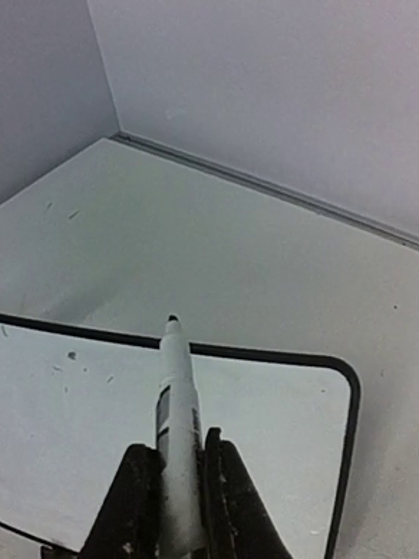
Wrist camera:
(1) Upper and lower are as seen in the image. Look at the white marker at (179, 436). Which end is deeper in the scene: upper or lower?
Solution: The upper end
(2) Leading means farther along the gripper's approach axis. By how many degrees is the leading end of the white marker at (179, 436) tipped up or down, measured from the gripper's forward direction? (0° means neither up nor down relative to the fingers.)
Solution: 6° down
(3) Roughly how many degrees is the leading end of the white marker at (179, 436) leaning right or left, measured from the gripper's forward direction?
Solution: 1° left
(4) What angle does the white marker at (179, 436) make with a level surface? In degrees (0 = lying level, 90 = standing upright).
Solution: 17°
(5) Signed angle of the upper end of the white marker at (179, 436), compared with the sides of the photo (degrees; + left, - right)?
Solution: 1
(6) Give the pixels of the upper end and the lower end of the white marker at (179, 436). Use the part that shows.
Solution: (176, 315) and (182, 558)
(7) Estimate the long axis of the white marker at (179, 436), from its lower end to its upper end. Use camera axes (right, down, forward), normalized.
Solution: x=-0.07, y=-0.46, z=0.88
